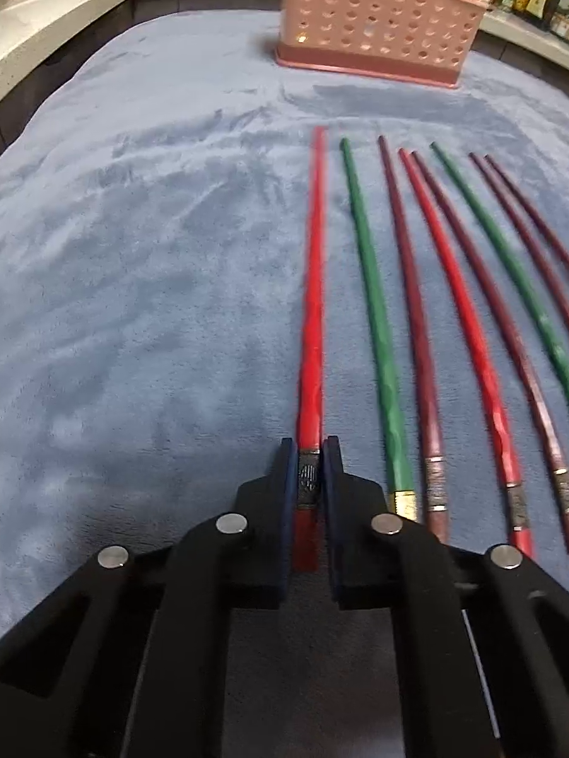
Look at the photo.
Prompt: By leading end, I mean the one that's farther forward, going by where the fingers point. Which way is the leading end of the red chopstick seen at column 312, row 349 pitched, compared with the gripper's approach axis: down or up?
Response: Up

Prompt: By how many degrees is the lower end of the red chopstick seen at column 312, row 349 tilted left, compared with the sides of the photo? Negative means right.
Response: 2

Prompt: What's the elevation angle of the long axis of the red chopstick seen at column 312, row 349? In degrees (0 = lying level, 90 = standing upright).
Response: 0 degrees

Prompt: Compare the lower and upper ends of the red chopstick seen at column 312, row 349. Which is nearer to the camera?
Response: The lower end

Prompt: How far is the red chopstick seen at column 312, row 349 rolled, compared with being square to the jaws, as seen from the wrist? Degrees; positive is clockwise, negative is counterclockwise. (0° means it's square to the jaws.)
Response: 3

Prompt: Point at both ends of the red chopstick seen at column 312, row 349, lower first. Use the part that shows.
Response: column 303, row 571 and column 320, row 127

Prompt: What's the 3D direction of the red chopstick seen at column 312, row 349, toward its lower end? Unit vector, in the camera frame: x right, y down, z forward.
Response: x=-0.07, y=0.92, z=-0.39

